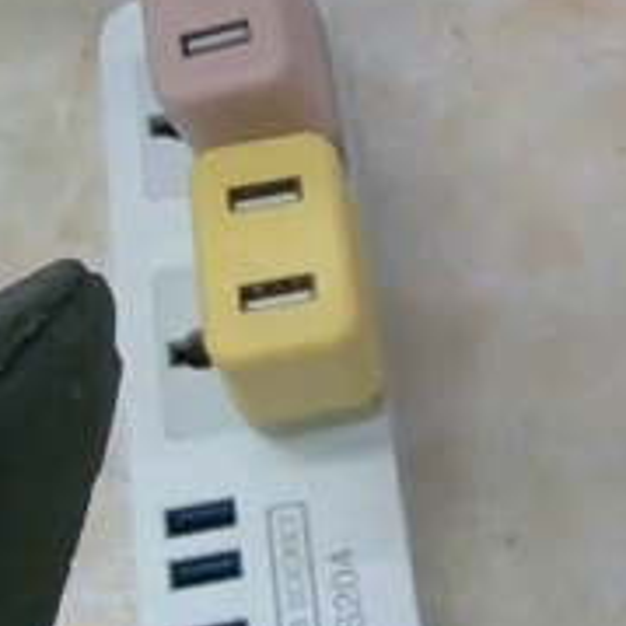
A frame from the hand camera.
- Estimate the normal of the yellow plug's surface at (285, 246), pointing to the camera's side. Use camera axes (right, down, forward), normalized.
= [-0.13, -0.34, -0.93]
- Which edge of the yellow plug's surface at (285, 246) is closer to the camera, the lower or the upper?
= the lower edge
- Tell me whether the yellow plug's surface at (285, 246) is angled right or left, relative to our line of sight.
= left
